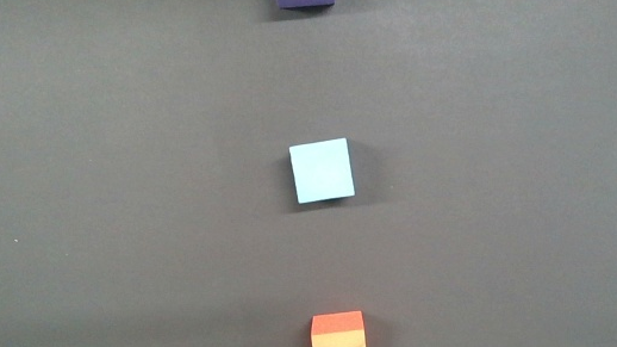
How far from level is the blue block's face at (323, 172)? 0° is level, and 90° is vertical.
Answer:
1 degree
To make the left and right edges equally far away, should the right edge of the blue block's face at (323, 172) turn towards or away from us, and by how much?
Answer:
turn it away from us by 1 degree
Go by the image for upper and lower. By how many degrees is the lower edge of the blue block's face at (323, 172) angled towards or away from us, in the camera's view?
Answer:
away by 2 degrees
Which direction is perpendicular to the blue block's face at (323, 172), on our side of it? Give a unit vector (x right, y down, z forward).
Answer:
x=-0.06, y=0.04, z=-1.00
